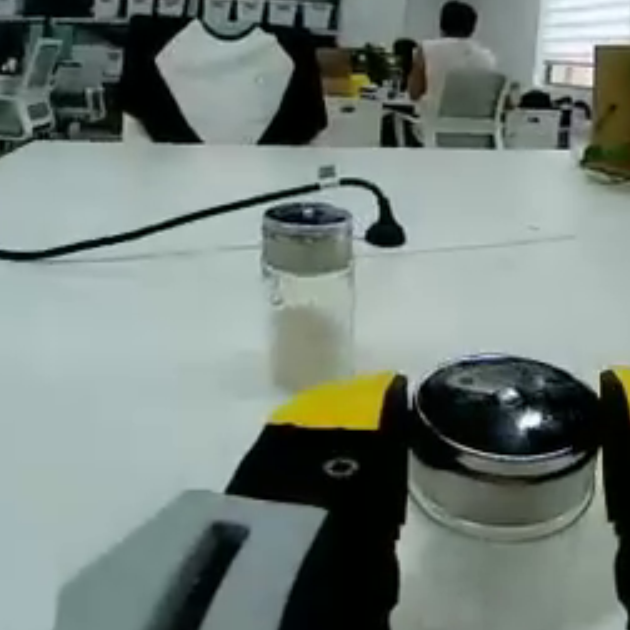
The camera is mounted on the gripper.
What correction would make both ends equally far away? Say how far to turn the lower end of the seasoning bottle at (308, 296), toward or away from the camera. Turn it 24 degrees toward the camera.
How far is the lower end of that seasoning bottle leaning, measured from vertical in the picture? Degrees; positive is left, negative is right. -1
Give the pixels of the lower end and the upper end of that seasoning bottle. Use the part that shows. (312, 389) and (308, 202)
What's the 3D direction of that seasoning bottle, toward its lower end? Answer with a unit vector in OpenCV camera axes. (0.00, 0.90, 0.43)
